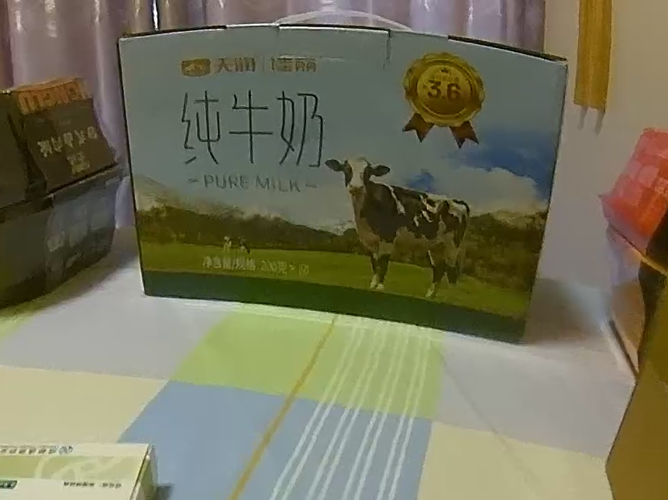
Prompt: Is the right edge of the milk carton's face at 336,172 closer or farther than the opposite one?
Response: closer

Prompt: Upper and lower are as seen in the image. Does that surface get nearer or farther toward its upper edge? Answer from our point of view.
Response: nearer

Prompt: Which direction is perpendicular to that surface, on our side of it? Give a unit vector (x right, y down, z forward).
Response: (-0.15, 0.30, -0.94)

